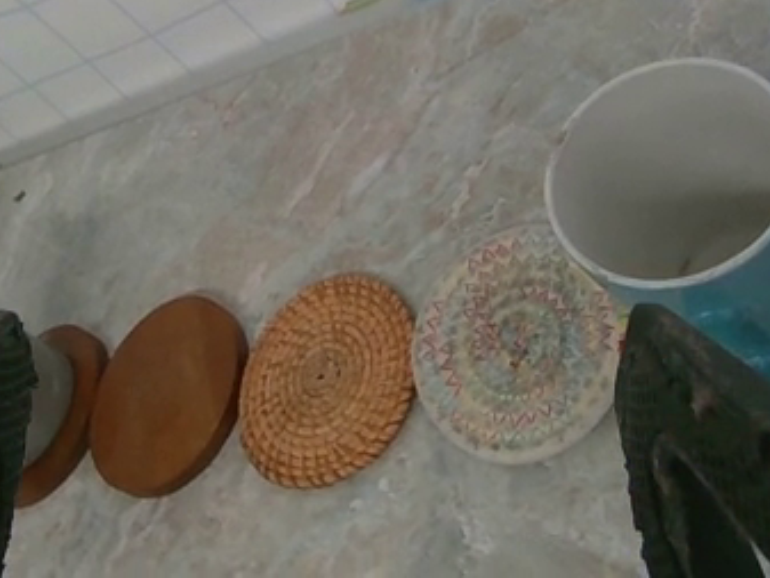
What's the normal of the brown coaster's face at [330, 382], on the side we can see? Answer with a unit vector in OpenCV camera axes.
(-0.52, -0.43, -0.73)
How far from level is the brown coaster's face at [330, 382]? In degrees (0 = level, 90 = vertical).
1 degree
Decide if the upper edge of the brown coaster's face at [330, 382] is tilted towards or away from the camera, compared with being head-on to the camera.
away
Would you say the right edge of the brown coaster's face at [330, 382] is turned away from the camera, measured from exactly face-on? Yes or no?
no
